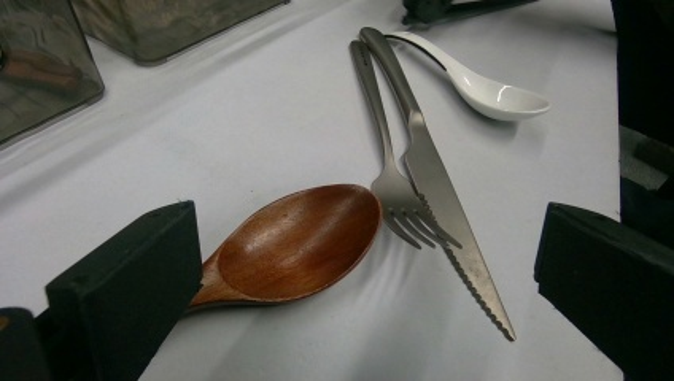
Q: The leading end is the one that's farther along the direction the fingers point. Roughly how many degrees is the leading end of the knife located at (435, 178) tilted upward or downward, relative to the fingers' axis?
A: upward by 36 degrees
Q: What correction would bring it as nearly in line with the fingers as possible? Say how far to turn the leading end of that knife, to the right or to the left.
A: turn it to the right by 10 degrees
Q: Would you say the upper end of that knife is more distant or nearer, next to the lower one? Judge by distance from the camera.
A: more distant
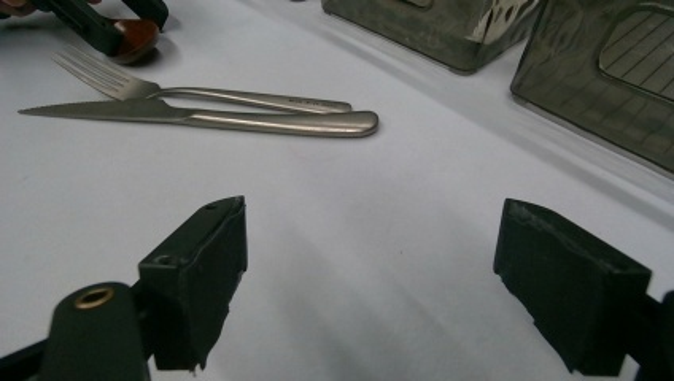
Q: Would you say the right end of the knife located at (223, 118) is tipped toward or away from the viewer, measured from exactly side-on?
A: toward the viewer
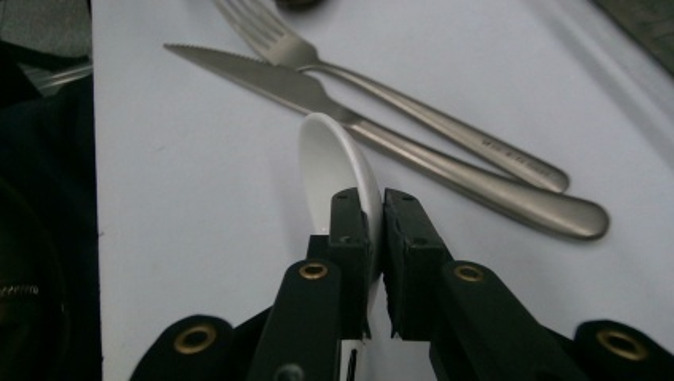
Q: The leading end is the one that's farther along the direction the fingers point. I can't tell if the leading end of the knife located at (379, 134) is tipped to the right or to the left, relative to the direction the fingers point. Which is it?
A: to the left
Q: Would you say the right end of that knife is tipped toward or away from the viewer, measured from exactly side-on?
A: toward the viewer
